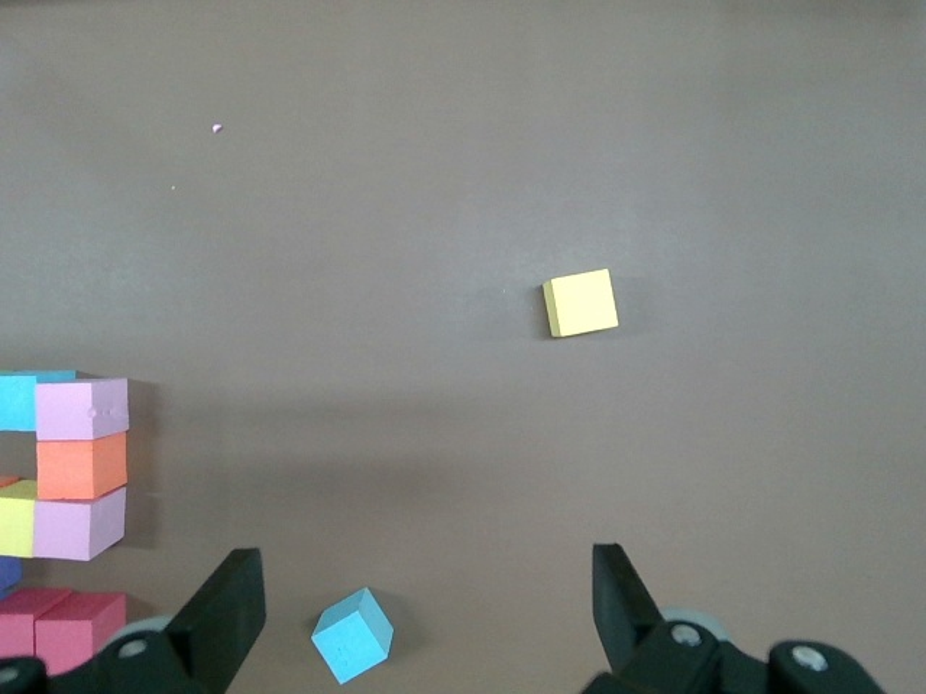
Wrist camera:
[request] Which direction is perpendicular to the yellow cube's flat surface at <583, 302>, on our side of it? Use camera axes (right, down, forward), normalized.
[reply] [-0.04, 0.03, -1.00]
